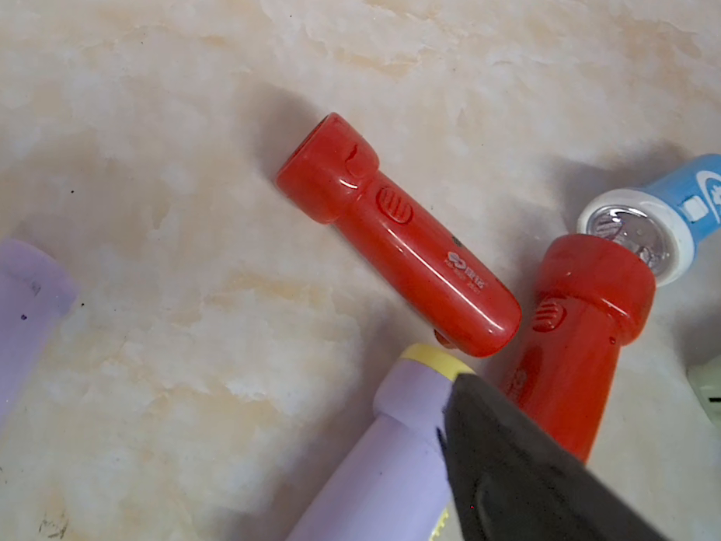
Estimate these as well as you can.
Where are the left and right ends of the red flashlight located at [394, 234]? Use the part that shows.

[301, 142] and [505, 344]

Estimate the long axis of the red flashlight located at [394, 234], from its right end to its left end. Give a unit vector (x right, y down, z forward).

(-0.69, -0.66, -0.30)

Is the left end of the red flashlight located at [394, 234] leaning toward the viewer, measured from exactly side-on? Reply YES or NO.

YES

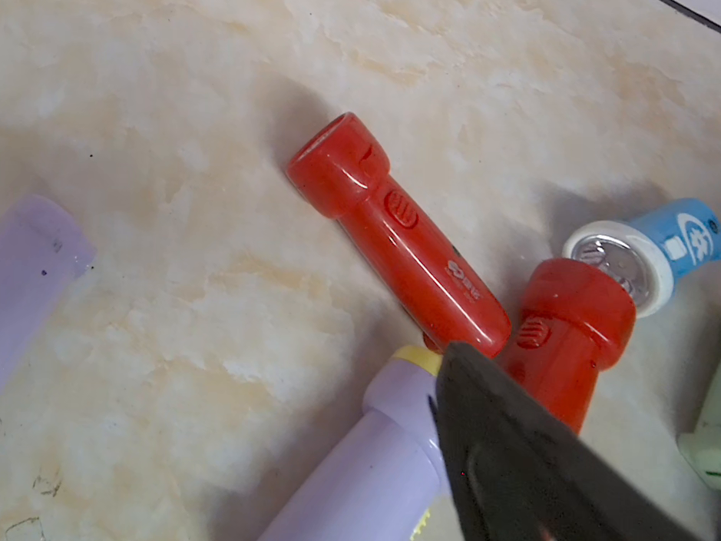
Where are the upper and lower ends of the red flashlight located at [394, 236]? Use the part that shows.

[314, 136] and [491, 358]

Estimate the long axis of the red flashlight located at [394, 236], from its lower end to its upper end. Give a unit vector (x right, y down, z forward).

(-0.60, -0.73, -0.34)

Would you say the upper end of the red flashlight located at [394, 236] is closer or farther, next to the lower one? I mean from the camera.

Closer.

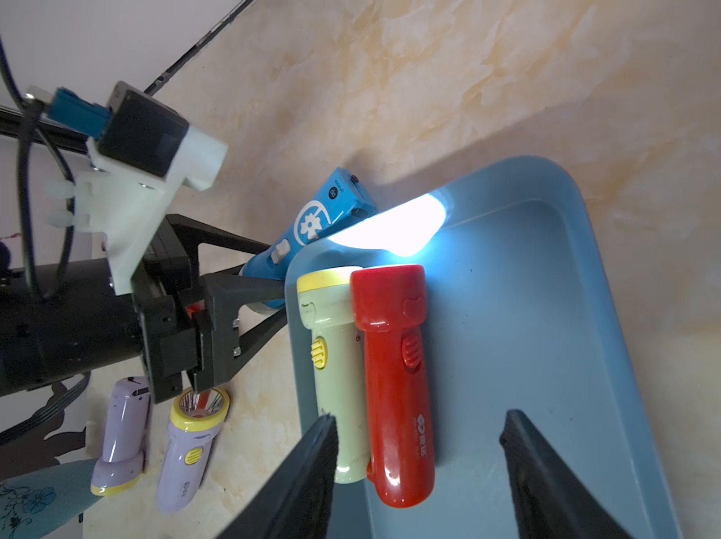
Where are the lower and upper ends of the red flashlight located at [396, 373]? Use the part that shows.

[406, 507] and [388, 266]

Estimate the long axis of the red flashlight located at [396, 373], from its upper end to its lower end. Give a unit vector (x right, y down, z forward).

(0.08, 1.00, -0.02)

